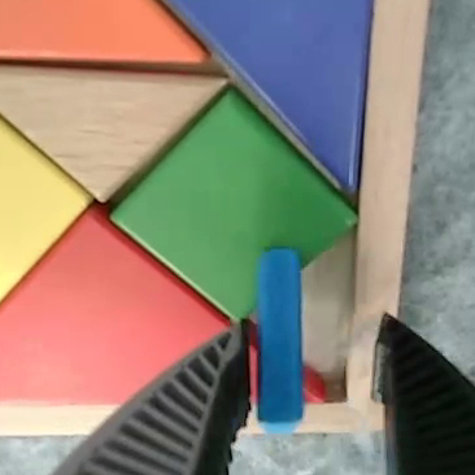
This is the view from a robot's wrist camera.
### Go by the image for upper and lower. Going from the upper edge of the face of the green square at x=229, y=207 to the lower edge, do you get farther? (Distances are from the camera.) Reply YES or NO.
YES

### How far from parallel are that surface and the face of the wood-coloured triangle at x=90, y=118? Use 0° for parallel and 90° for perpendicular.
2°.

